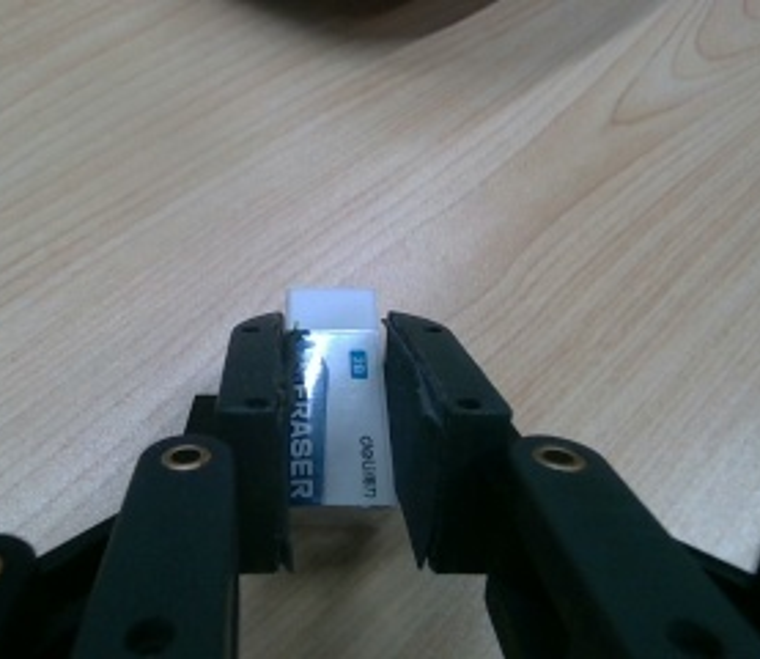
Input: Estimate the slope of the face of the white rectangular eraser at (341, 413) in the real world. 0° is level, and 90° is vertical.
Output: 4°
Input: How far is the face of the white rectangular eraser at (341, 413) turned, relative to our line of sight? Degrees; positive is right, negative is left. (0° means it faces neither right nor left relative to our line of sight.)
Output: 9
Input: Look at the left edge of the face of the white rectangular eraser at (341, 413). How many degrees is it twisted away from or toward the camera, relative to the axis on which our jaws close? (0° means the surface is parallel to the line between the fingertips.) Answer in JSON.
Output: {"direction": "toward", "degrees": 3}
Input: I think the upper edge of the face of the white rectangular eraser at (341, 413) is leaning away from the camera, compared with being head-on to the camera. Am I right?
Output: yes
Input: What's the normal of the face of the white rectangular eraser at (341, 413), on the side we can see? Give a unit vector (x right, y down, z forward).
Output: [0.20, -0.50, -0.84]
